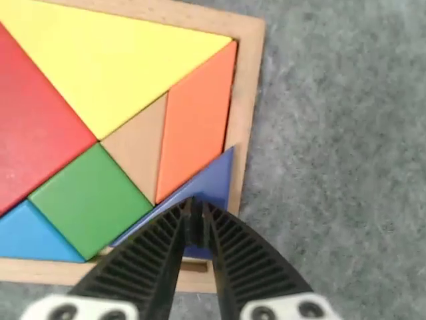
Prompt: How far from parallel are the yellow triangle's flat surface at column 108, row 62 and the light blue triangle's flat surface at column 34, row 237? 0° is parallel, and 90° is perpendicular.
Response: 5°.

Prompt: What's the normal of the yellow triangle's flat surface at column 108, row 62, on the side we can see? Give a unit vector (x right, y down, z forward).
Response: (0.12, 0.08, -0.99)

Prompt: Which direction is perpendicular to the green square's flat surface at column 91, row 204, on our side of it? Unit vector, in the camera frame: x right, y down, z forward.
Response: (0.11, 0.12, -0.99)

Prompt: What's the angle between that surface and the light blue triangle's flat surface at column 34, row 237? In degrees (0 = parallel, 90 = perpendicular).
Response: 2°.

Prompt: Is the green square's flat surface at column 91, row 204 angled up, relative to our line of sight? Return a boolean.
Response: False

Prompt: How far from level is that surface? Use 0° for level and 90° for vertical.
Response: 1°.

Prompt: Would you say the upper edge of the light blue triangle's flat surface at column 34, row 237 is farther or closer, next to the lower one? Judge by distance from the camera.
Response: Closer.

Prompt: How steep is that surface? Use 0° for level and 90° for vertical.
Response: 3°.

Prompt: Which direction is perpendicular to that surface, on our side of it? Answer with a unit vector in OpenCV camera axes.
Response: (0.08, 0.15, -0.99)

